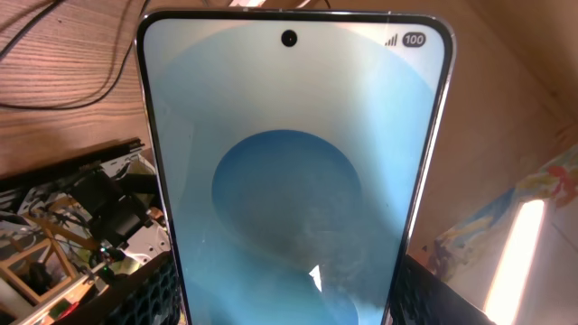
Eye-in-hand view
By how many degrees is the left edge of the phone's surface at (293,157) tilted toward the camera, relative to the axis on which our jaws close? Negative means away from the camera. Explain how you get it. Normal (right, down, forward): [-0.04, 0.39, -0.92]
Line between the fingertips: [1.00, 0.01, 0.00]
Result: -2
